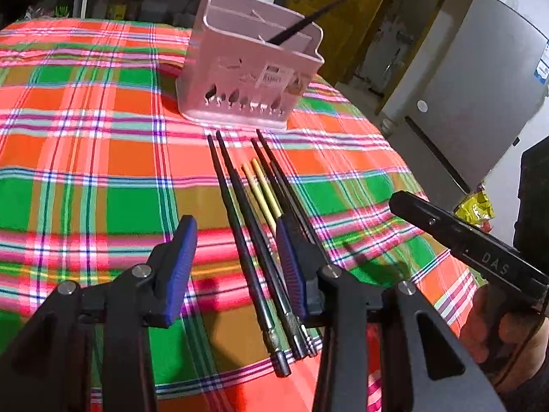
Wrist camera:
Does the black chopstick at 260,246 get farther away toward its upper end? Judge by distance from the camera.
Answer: Yes
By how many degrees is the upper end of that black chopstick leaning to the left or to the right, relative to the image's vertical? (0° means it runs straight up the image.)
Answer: 21° left
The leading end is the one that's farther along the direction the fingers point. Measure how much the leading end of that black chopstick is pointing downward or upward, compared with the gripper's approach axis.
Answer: 32° up
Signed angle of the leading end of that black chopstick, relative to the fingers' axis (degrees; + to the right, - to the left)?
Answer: -19
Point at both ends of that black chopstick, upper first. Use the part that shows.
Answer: 217,131 and 303,357
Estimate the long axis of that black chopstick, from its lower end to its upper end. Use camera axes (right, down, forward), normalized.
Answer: x=-0.37, y=-0.82, z=0.44
